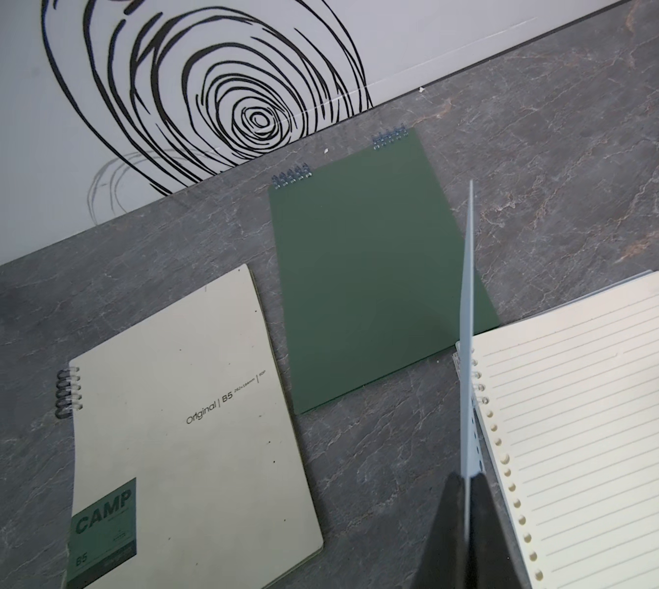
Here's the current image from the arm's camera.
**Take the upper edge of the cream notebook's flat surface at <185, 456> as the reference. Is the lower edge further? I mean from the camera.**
No.

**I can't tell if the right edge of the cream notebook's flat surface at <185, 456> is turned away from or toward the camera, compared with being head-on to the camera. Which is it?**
Toward the camera.

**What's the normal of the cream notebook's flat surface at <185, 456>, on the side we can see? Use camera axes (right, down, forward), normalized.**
[-0.47, -0.44, -0.76]

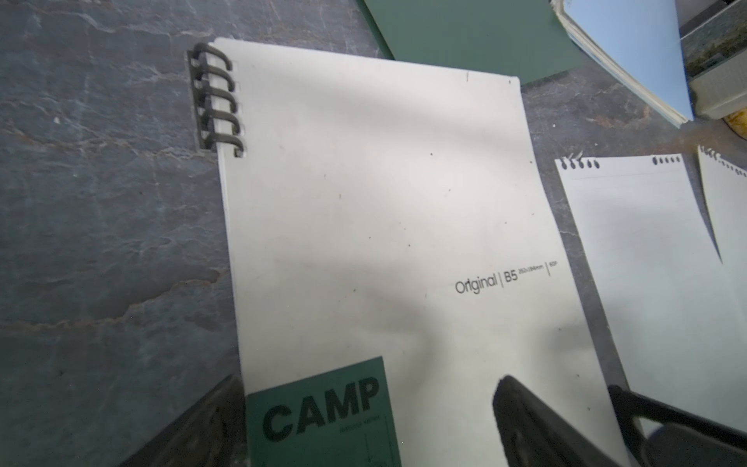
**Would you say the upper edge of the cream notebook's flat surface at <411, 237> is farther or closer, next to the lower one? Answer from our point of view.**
Farther.

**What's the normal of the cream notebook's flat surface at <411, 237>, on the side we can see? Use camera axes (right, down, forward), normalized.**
[0.33, -0.24, -0.91]

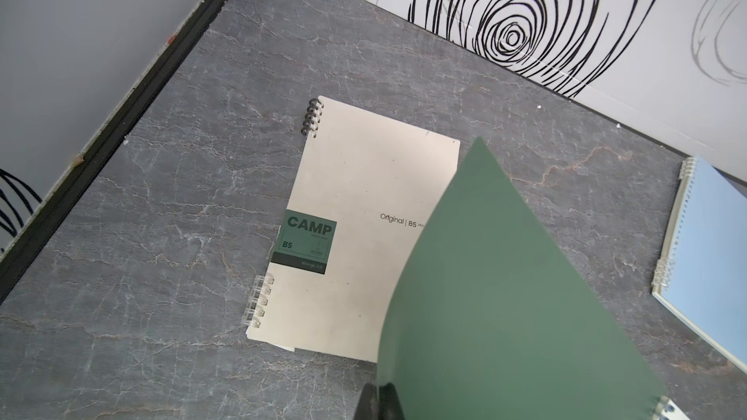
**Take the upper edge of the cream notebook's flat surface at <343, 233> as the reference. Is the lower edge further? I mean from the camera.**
No.

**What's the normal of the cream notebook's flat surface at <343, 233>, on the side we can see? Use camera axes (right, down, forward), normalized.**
[0.18, -0.39, -0.90]

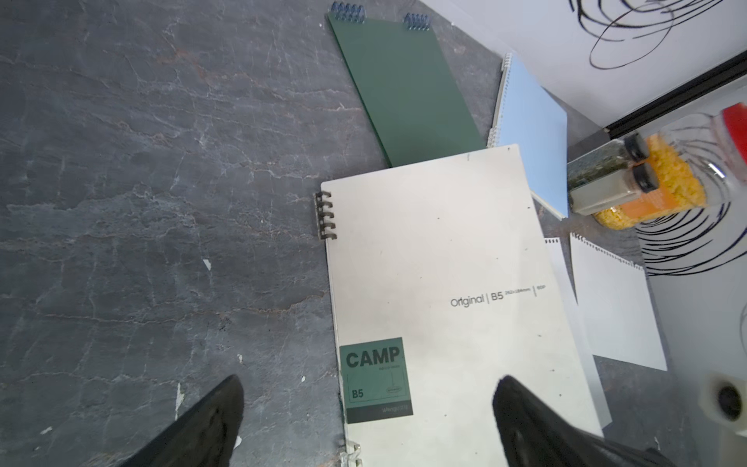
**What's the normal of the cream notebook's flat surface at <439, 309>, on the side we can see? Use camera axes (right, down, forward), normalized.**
[-0.05, -0.22, -0.97]

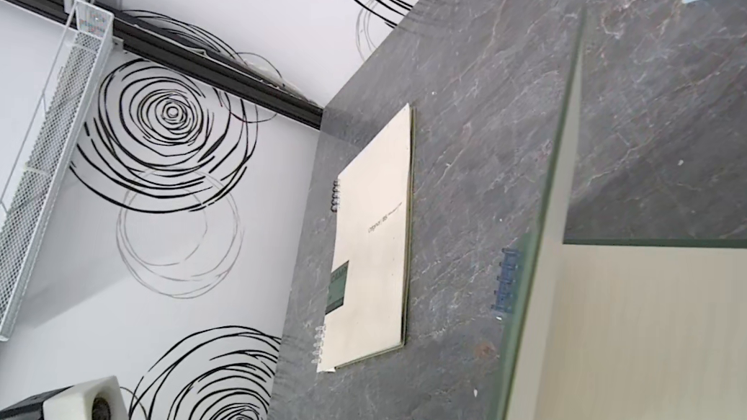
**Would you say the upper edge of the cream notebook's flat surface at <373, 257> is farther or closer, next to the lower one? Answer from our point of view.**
Farther.

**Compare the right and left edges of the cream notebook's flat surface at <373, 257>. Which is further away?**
The left edge.

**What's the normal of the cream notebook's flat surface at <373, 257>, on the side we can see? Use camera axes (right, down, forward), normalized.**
[-0.87, -0.29, -0.41]

